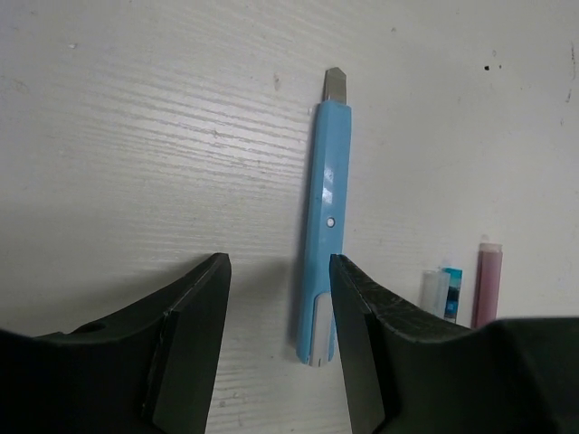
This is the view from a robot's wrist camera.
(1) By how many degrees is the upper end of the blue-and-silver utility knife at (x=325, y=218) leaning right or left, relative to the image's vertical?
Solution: right by 6°
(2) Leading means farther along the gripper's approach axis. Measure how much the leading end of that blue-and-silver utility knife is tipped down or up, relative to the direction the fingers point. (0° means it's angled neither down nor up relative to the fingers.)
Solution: up by 37°
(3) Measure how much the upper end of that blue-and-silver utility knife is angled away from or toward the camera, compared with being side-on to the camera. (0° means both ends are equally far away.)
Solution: away by 3°
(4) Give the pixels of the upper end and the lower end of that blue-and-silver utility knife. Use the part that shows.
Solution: (x=340, y=68) and (x=309, y=365)
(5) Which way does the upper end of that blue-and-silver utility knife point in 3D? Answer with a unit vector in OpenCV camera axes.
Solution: (0.10, -0.99, 0.04)
